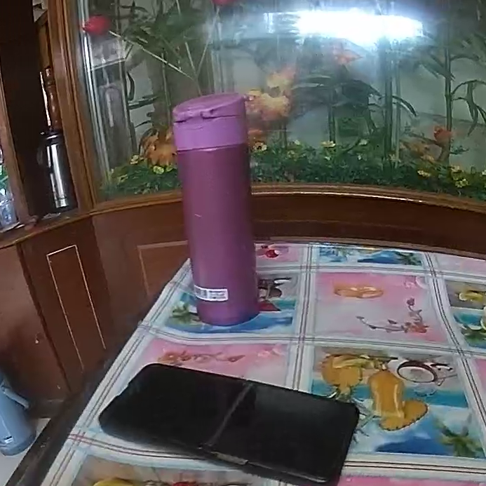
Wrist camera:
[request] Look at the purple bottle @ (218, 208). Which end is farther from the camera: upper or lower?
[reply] The lower end
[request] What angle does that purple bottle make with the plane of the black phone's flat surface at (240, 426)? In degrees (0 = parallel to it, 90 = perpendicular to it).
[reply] 86 degrees
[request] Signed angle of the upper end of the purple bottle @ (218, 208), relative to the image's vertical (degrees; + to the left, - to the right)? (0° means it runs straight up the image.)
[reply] 7
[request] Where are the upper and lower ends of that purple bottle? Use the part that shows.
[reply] (204, 95) and (233, 324)
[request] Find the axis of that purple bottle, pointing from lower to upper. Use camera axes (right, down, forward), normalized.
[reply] (-0.10, -0.95, -0.30)
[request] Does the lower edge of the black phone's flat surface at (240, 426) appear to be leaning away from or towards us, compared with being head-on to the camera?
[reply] Towards us
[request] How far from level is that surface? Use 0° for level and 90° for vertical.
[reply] 3 degrees
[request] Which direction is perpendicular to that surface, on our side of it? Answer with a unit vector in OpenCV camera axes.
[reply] (-0.03, -0.94, -0.33)
